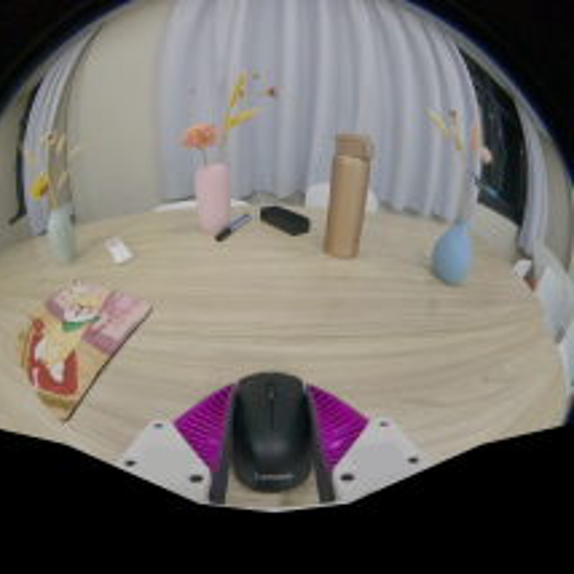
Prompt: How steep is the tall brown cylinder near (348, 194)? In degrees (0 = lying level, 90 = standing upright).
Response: 89 degrees

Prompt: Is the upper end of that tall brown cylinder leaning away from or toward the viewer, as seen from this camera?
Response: toward

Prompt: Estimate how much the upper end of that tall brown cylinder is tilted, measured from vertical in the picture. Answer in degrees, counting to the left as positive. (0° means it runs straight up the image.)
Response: -7

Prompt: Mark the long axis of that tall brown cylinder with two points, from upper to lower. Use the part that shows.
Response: (354, 133) and (339, 257)

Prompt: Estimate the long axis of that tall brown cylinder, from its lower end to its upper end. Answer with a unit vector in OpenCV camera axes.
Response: [0.05, -0.83, -0.56]

